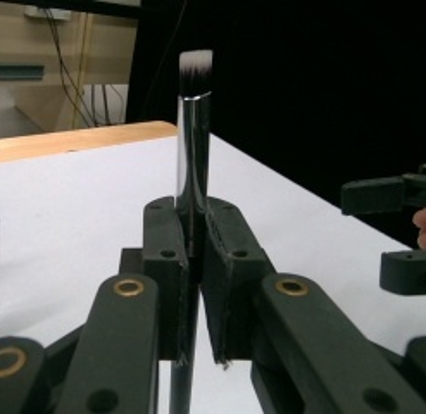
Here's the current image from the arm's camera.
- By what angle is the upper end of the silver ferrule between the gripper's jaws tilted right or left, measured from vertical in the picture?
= Right by 1°
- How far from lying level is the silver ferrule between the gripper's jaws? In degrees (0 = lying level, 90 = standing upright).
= 70°
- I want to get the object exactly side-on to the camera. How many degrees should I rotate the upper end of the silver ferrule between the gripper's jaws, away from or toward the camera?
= Turn it away from the camera by 14°
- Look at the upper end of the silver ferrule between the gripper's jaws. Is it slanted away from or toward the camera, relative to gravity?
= Away
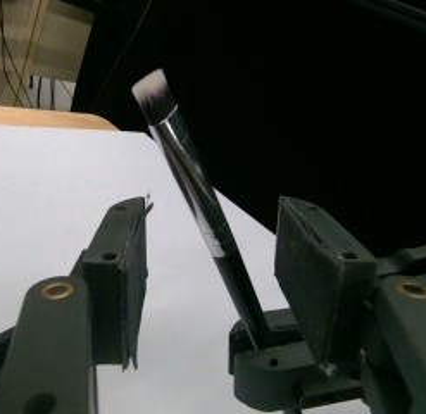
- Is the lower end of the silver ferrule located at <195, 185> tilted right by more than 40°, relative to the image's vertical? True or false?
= False
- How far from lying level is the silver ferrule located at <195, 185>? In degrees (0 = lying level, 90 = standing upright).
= 43°
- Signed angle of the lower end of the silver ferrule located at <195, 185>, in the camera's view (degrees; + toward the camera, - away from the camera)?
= -29
